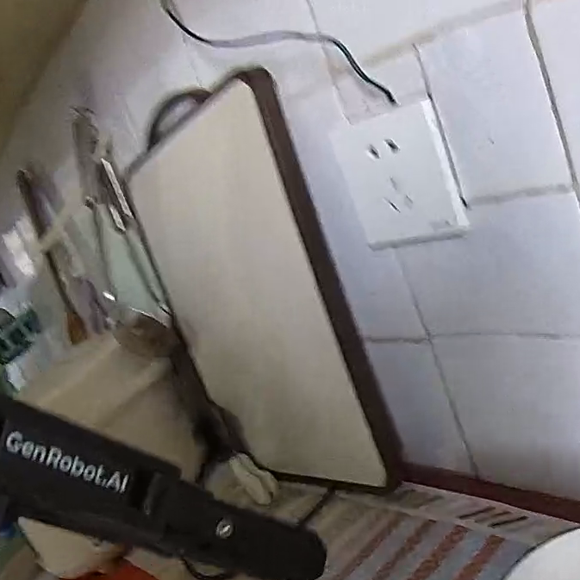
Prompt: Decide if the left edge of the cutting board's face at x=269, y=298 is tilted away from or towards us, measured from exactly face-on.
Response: Away from us

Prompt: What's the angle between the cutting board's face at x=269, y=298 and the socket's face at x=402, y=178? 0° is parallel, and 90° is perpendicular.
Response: 5 degrees

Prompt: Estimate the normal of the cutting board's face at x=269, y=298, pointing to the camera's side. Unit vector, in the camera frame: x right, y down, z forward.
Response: [-0.76, 0.35, -0.54]

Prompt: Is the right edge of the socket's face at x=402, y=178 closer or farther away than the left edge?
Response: Closer

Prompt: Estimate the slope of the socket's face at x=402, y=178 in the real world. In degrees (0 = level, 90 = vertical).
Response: 89 degrees

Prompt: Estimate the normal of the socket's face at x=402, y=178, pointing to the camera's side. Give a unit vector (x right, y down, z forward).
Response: [-0.73, 0.43, -0.53]

